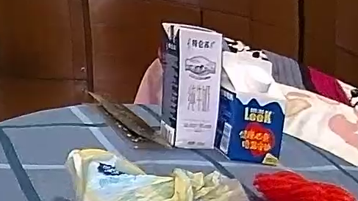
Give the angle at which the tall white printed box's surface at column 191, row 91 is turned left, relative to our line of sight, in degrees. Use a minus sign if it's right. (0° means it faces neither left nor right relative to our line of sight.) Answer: -30
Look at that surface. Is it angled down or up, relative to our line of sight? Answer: Down
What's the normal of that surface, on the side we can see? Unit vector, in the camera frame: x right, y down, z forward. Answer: (0.46, 0.25, -0.85)
